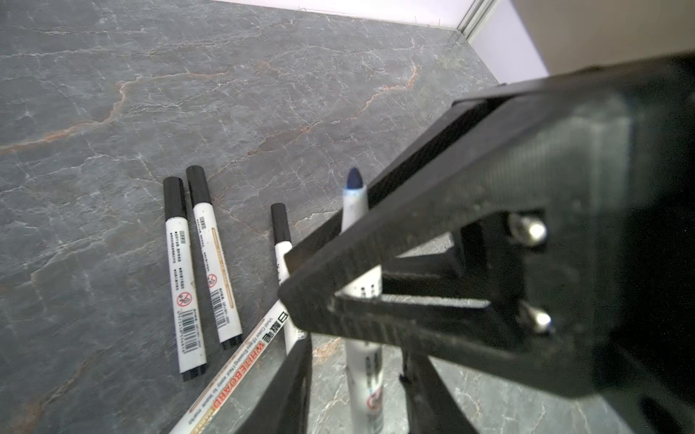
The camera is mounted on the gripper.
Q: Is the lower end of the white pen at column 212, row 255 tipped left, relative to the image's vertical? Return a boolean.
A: false
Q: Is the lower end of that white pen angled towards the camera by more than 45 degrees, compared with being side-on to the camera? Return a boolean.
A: false
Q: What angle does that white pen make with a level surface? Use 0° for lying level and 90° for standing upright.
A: 1 degree
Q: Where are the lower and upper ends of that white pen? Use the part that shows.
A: column 231, row 347 and column 194, row 165
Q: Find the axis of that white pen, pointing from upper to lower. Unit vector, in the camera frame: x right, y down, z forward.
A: (0.37, 0.88, -0.31)
